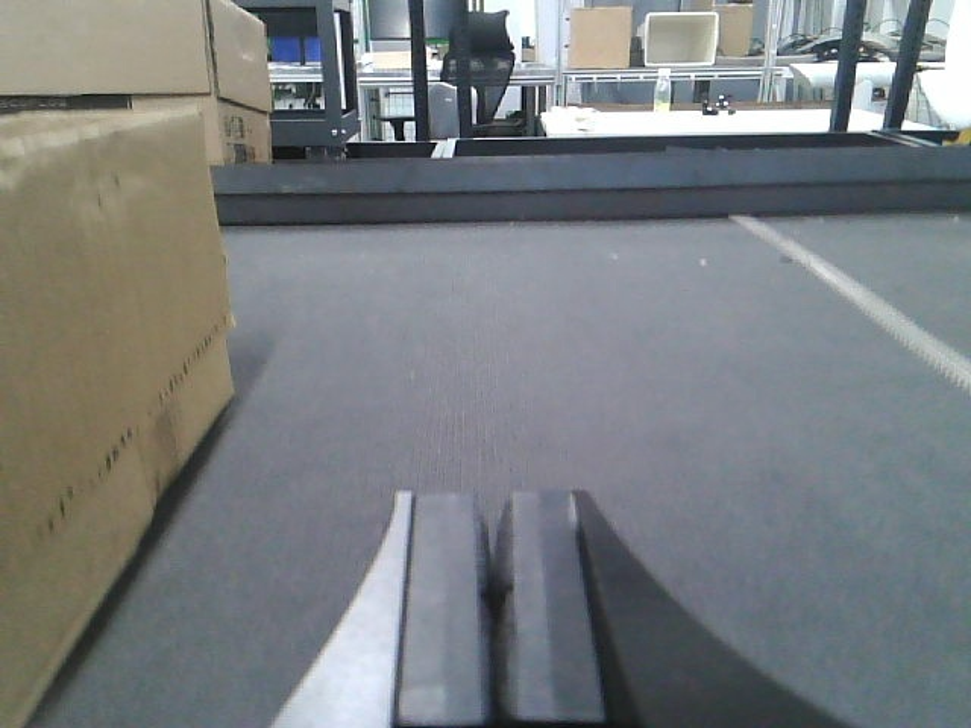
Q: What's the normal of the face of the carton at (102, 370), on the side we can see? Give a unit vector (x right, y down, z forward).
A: x=1.00, y=0.00, z=0.03
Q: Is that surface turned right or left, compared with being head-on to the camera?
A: Right
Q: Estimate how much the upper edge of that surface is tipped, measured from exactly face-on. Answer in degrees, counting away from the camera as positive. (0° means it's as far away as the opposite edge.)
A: -1
